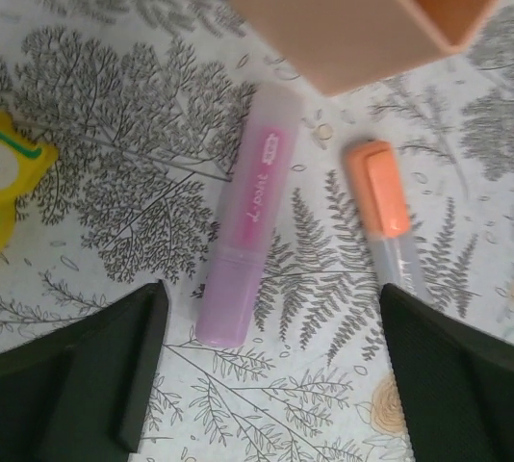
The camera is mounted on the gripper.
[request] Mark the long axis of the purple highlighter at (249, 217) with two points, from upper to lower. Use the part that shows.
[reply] (282, 86) and (217, 346)
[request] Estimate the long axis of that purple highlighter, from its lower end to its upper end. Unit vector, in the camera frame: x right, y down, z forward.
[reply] [0.24, -0.97, -0.04]
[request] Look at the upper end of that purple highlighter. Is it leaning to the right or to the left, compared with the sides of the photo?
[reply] To the right
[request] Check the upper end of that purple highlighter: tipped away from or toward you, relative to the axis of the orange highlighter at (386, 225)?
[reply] Away from me
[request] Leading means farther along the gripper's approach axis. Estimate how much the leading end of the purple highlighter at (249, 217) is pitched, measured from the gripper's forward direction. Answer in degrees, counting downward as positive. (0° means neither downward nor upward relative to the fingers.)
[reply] -42
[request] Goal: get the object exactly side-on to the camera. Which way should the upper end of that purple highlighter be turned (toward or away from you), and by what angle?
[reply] Turn it away from me by 1 degree
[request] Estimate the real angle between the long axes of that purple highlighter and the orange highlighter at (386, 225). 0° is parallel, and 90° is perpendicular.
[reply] 38 degrees
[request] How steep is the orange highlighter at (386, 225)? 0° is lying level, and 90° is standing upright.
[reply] 3 degrees
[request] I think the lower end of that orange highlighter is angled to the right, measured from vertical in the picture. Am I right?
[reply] Yes
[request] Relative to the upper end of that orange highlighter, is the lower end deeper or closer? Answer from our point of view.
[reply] Deeper
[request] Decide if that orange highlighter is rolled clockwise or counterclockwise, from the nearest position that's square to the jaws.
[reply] Counterclockwise
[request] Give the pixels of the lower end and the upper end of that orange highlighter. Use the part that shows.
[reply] (412, 307) and (361, 144)
